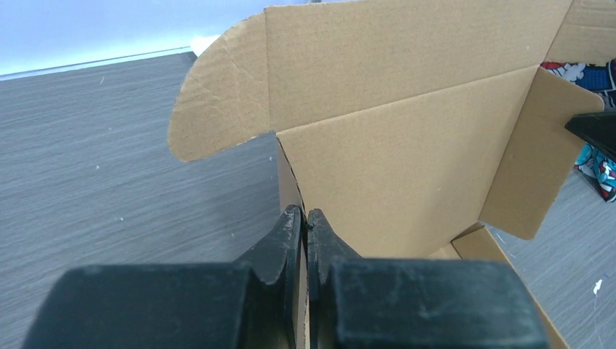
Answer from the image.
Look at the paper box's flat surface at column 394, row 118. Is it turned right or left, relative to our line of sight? Right.
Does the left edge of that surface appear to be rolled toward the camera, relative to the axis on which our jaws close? Yes.
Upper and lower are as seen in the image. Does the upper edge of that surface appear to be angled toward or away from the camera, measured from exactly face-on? Toward the camera.
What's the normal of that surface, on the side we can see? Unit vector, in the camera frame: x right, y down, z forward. [0.52, 0.51, -0.69]
